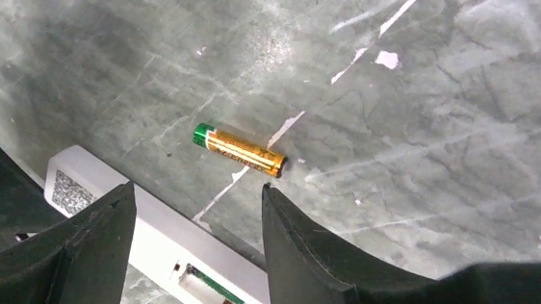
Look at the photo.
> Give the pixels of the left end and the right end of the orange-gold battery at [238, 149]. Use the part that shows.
[194, 131] and [283, 168]
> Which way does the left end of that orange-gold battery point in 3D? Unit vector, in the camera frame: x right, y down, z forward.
(-0.91, -0.37, 0.20)
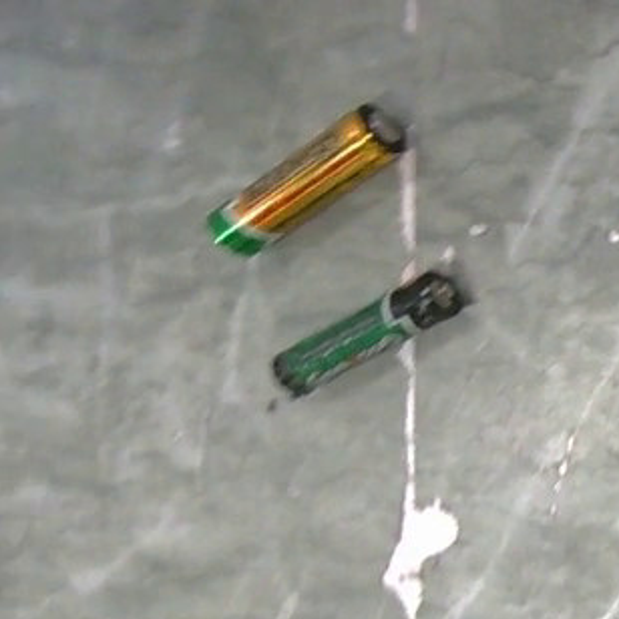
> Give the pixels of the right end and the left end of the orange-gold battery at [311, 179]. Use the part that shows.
[398, 117] and [219, 245]
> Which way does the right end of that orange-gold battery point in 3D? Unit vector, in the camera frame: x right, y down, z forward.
(0.63, -0.50, -0.59)
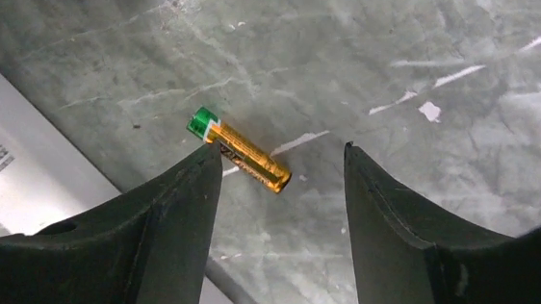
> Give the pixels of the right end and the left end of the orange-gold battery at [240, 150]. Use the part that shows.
[286, 185] and [194, 115]
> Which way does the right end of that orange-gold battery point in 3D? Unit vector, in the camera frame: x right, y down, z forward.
(0.79, 0.60, 0.15)
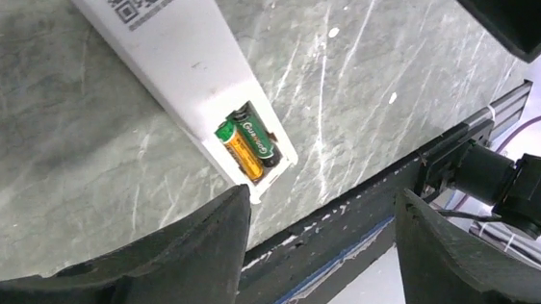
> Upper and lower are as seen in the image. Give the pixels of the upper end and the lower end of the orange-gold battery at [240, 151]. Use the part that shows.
[221, 124] and [259, 178]
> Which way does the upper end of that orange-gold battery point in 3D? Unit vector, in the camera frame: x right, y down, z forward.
(-0.34, -0.56, -0.75)
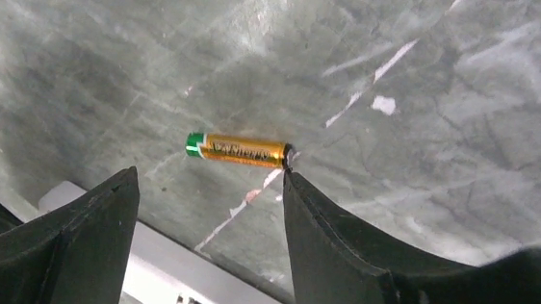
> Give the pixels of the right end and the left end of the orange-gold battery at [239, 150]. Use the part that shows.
[292, 156] and [186, 143]
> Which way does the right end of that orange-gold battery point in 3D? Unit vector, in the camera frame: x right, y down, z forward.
(0.95, 0.11, -0.30)
